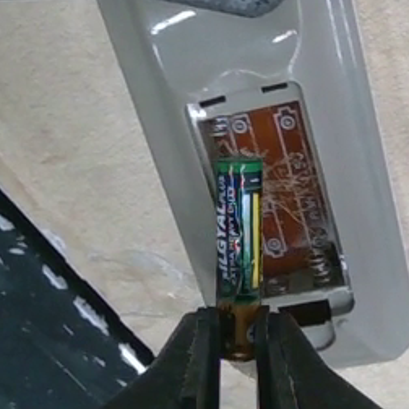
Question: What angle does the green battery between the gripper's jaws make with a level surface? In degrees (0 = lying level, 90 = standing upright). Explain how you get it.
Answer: Ends: lower column 240, row 302; upper column 239, row 159
Axis, upper to lower (right, down, forward): (0.02, 0.99, 0.17)
Up: (-0.13, 0.46, -0.88)
Result: 18°

